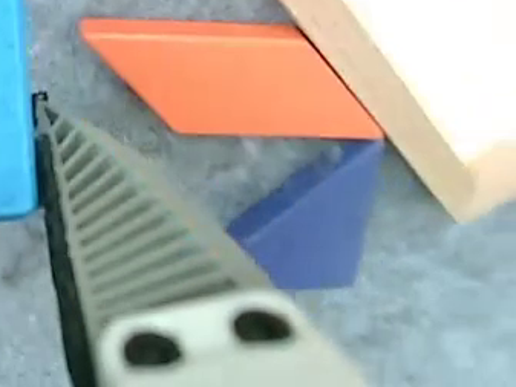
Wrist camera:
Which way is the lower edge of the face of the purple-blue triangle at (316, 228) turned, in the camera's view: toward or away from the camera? away from the camera
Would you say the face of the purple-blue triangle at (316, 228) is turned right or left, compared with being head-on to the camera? right
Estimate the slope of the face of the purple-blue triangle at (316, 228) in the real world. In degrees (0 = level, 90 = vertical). 2 degrees
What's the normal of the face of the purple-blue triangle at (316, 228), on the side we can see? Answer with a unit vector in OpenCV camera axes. x=0.30, y=0.62, z=-0.73
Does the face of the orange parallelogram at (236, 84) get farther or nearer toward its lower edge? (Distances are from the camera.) farther
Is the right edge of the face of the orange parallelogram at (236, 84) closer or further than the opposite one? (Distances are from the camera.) further
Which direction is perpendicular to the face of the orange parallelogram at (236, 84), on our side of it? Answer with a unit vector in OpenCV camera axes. x=0.27, y=0.62, z=-0.74
